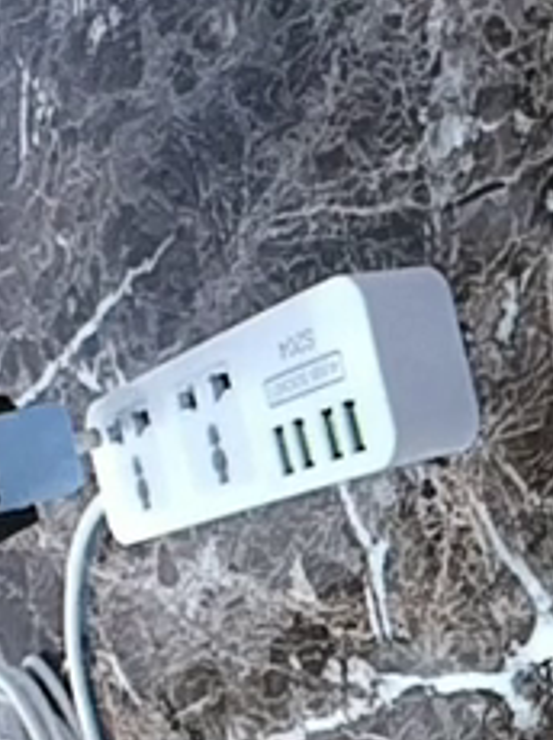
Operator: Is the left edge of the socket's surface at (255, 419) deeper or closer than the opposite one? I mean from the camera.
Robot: Deeper.
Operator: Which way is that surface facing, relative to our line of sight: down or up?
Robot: Down.
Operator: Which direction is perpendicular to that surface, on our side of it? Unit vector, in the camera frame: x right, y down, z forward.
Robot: (-0.79, 0.13, -0.60)
